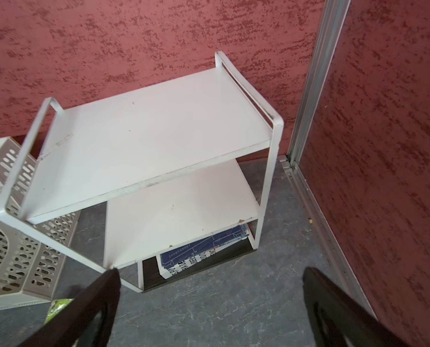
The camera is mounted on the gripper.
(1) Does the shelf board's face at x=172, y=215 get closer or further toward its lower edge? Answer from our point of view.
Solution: closer
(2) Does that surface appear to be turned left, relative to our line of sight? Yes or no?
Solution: yes
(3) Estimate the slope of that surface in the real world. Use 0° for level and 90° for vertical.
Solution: 1°
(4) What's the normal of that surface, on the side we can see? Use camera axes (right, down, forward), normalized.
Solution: x=-0.09, y=-0.62, z=-0.78
